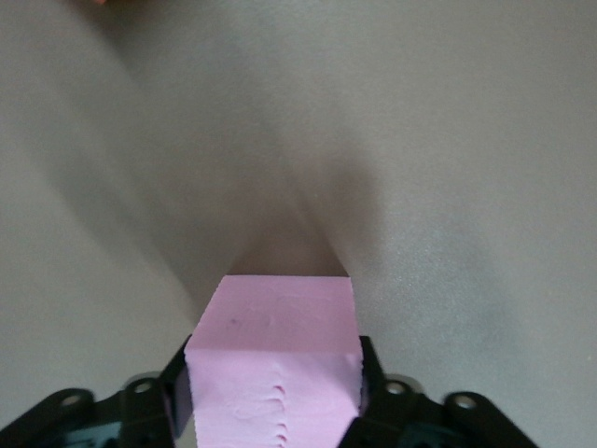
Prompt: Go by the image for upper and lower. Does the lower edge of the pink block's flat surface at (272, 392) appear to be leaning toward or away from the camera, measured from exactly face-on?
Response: Away.

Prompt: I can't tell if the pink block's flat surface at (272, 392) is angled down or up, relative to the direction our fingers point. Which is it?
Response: Down.

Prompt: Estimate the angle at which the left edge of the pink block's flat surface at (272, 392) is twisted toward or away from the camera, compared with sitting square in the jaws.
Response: 1 degree away.

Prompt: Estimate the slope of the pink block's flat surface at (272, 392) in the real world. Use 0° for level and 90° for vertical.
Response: 2 degrees.

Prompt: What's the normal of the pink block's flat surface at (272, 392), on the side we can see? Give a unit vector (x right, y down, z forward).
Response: x=-0.03, y=0.28, z=-0.96

